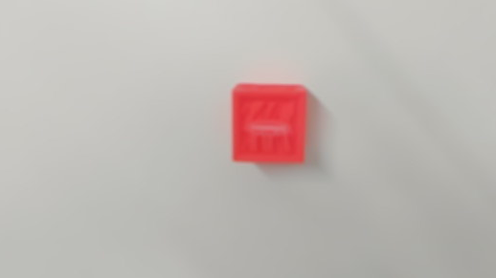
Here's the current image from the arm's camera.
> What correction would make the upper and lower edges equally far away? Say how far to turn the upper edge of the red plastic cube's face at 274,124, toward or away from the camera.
Turn it away from the camera by 6 deg.
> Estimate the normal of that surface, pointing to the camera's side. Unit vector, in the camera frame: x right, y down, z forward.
[-0.04, 0.13, -0.99]
